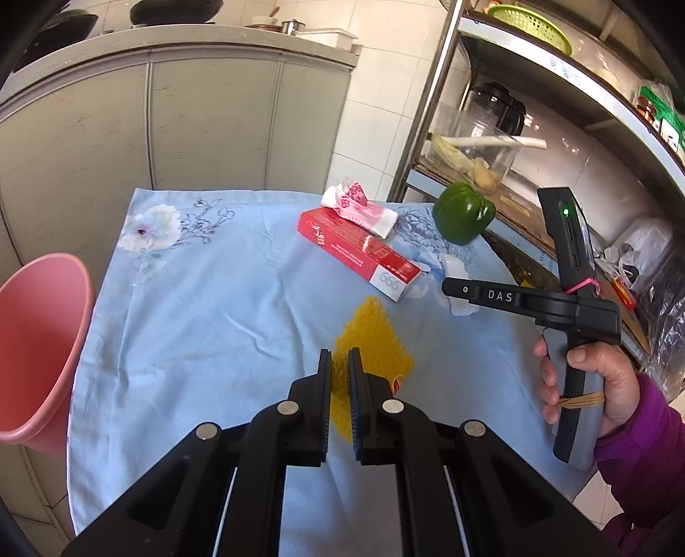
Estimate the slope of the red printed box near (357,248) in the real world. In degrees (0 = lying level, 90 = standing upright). 2 degrees
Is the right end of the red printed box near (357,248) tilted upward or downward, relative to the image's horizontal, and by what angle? 36 degrees down
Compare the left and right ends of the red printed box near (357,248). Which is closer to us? right
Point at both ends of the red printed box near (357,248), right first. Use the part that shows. (410,287) and (303,211)
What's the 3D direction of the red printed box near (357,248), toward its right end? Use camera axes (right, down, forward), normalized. [0.75, 0.58, -0.32]
